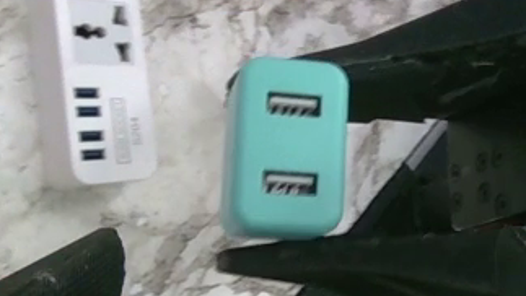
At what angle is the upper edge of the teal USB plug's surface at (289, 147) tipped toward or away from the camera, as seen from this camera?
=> away by 9 degrees
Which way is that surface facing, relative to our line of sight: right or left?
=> right
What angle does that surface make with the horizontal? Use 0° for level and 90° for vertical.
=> 31 degrees
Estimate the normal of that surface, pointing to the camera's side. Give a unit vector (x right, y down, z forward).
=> x=0.17, y=-0.15, z=-0.98
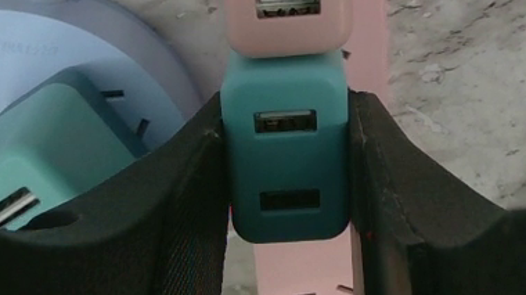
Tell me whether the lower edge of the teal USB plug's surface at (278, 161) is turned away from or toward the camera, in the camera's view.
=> away
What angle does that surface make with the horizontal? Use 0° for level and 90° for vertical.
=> 5 degrees
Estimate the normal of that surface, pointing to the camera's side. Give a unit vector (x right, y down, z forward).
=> x=-0.04, y=0.44, z=-0.90
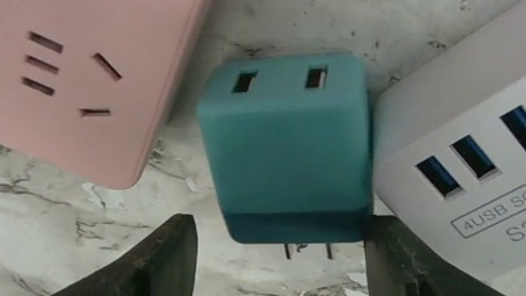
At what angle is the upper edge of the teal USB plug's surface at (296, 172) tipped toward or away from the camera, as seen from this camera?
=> toward by 36 degrees
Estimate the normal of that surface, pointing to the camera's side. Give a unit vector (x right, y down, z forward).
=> x=-0.19, y=0.54, z=-0.82
